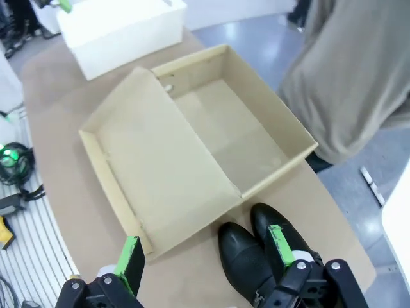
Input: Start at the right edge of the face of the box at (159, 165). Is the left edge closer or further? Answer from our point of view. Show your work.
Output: Normal (right, down, forward): [-0.40, -0.10, -0.91]
Result: further
